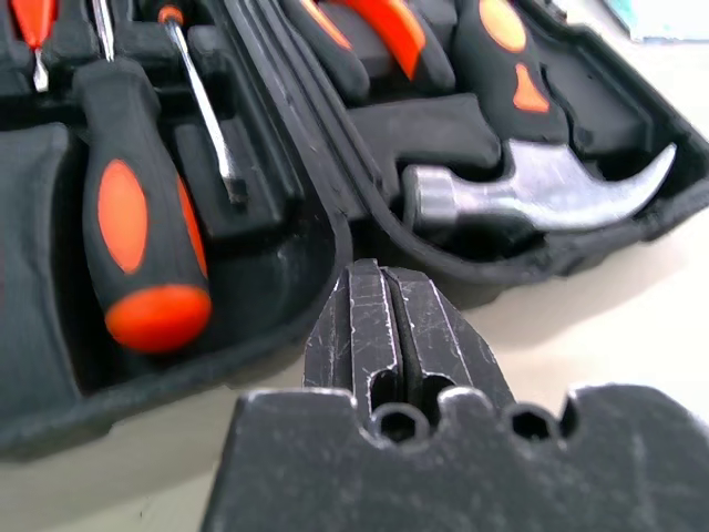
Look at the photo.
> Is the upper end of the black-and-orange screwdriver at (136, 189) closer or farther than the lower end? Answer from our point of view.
Farther.
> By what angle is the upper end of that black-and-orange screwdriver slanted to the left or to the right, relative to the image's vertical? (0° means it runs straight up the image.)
11° left.
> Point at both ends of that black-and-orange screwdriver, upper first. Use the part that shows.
(101, 0) and (167, 351)
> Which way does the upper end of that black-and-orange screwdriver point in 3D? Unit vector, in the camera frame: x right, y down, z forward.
x=-0.36, y=-0.83, z=0.43
